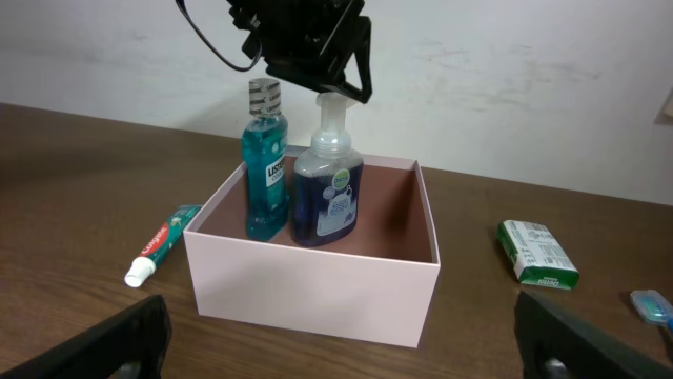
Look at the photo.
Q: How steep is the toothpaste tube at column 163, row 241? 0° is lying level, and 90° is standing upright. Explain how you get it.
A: Ends: lower column 130, row 285; upper column 193, row 201
Axis, upper to lower (right, down, forward): (0.00, 0.46, -0.89)
Up: (0.07, -0.87, -0.48)
Result: 2 degrees
